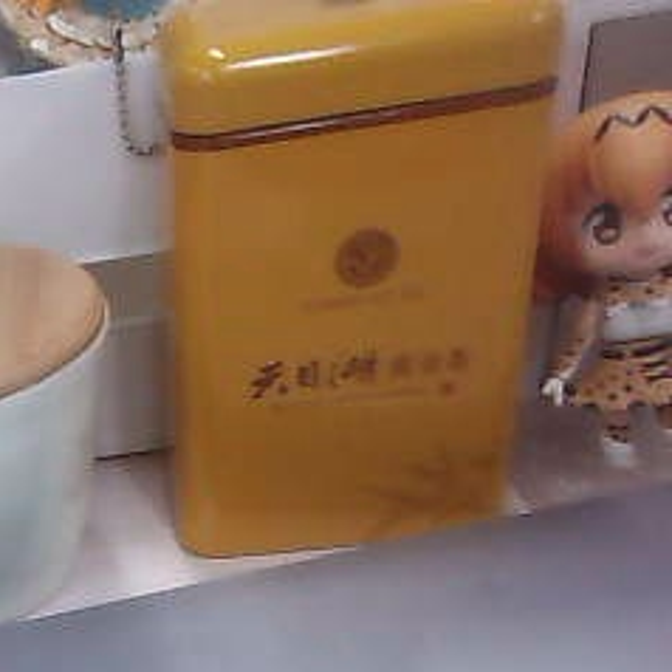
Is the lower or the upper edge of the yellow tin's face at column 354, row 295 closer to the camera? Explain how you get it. Normal (right, down, forward): [0.18, 0.39, -0.90]
Result: Upper
